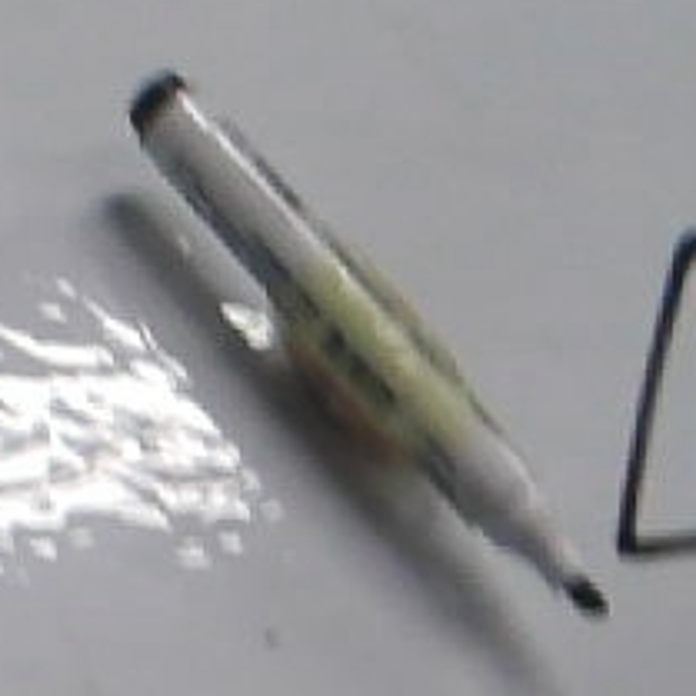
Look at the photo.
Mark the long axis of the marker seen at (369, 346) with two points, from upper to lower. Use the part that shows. (146, 86) and (601, 613)
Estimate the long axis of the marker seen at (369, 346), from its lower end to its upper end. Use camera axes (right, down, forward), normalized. x=-0.63, y=-0.76, z=0.16
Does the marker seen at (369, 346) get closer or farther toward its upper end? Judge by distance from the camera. Farther.
